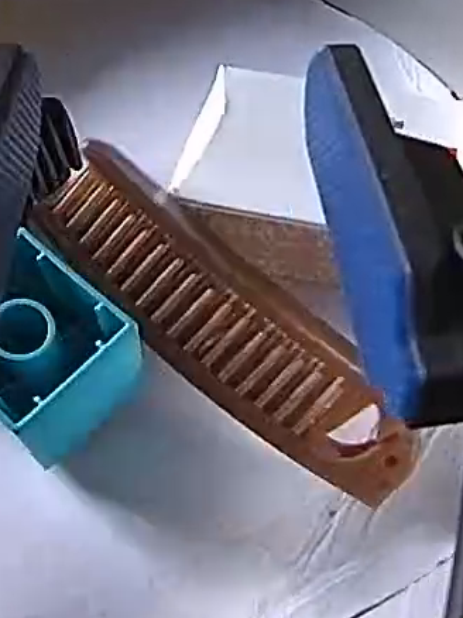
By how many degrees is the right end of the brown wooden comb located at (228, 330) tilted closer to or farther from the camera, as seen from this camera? 18 deg closer
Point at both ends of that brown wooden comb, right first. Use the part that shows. (406, 478) and (60, 168)
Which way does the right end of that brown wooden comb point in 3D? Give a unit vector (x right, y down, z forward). x=0.69, y=0.66, z=-0.30
